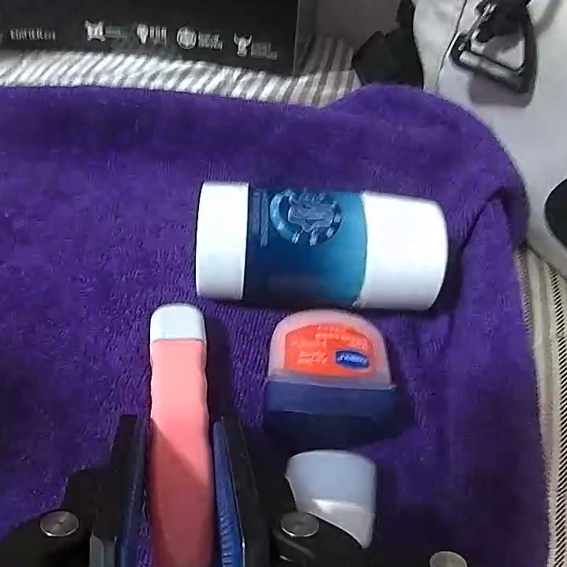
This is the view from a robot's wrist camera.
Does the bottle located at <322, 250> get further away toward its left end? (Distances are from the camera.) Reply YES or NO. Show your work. Ends: left <195, 238>; right <447, 265>
Axis, right to left (right, down, forward): x=-0.99, y=-0.10, z=-0.09
Result: NO
